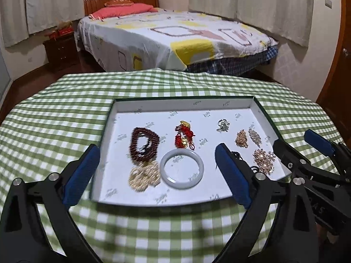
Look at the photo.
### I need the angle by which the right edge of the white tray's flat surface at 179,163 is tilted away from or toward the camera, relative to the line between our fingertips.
1° toward

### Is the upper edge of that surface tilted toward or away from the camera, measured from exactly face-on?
away

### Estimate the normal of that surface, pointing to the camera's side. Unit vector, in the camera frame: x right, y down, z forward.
x=0.07, y=-0.64, z=-0.76

